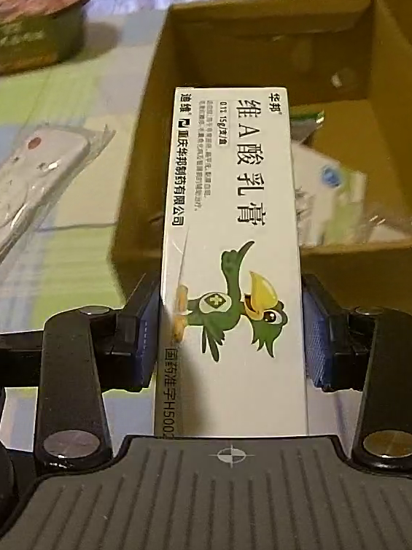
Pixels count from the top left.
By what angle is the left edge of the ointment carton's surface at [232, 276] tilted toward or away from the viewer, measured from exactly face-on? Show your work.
Normal (right, down, forward): [-0.07, -0.40, -0.92]
Result: 2 degrees away.
